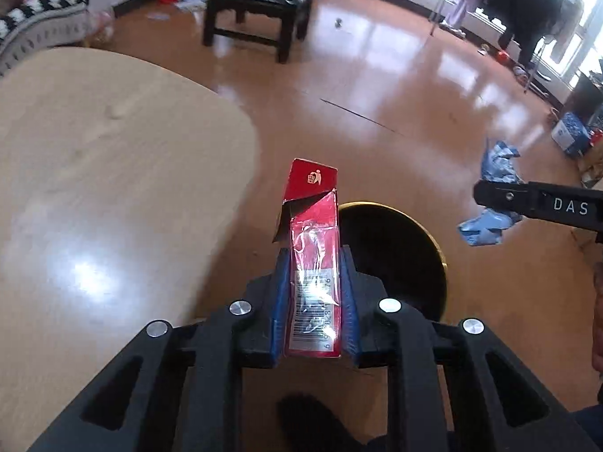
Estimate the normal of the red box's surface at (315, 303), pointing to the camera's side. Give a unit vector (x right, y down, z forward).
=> x=-0.09, y=-0.57, z=-0.82
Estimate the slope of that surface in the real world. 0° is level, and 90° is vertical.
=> 17°
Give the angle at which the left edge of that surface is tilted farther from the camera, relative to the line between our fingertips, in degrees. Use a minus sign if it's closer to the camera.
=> 4
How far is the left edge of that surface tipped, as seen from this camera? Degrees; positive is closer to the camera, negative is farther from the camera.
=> -3
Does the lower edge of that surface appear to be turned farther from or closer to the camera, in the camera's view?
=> closer to the camera
